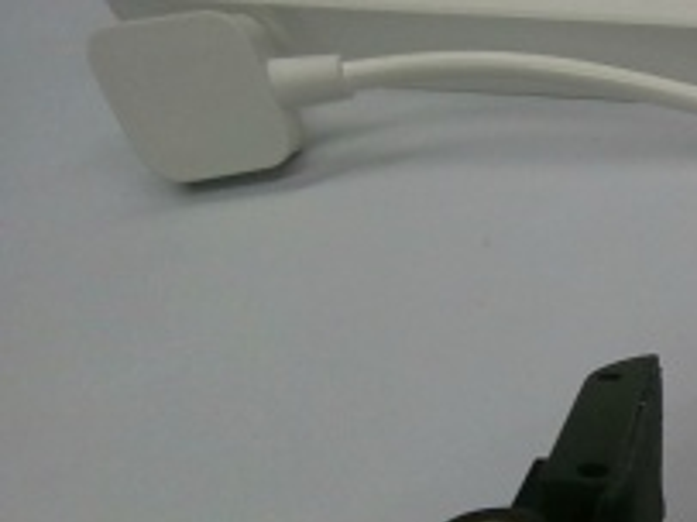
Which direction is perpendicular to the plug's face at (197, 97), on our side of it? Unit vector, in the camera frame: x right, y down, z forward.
(-0.21, 0.33, -0.92)
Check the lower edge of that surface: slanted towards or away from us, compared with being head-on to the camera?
away from us
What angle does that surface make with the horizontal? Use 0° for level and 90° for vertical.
64°
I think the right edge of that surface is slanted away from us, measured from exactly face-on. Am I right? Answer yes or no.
no
